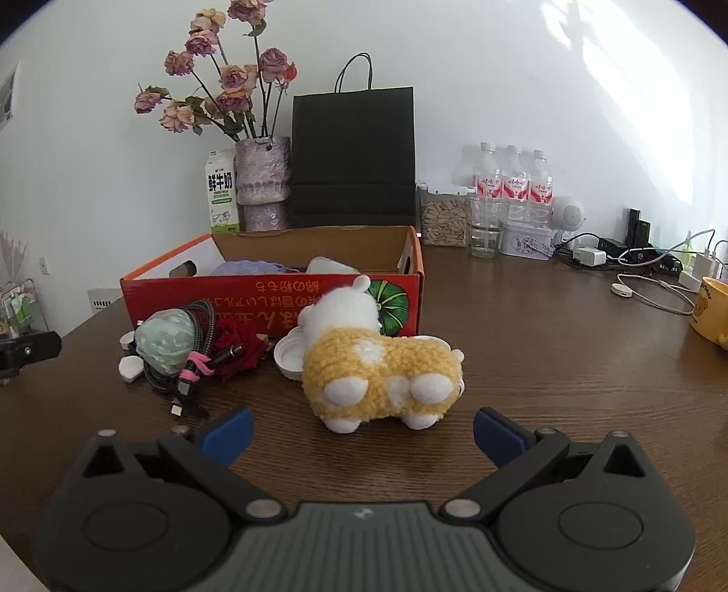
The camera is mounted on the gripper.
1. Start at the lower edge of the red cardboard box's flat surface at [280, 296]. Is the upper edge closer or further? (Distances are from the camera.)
Closer
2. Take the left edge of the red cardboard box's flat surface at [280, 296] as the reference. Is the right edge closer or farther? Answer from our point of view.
Closer
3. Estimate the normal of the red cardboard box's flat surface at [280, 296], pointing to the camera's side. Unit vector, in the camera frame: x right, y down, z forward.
(-0.08, 0.40, -0.91)
